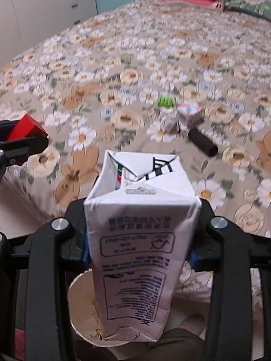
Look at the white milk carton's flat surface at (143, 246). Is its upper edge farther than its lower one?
No
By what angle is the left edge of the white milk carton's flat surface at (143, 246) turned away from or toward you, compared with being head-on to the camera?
Toward me by 7°
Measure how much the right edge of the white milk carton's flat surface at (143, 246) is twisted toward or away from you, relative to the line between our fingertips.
Away from me by 4°
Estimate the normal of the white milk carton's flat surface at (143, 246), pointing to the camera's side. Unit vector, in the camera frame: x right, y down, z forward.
x=0.05, y=0.45, z=-0.89
